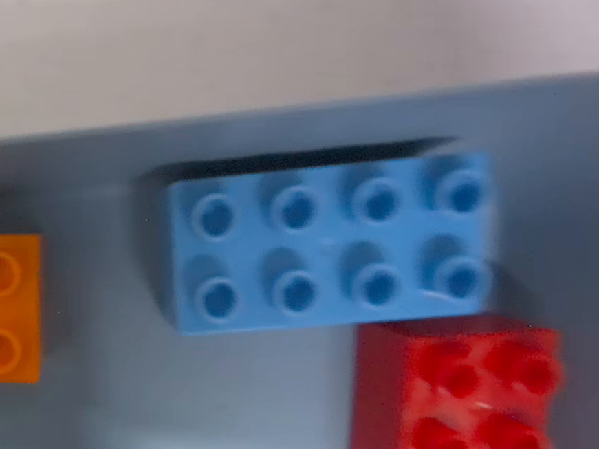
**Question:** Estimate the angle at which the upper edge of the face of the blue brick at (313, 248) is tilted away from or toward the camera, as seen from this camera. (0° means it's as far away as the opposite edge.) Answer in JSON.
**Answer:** {"direction": "toward", "degrees": 4}

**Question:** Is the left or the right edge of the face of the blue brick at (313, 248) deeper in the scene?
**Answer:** Right

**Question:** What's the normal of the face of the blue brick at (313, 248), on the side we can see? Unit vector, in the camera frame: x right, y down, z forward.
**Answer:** (0.40, 0.02, -0.92)

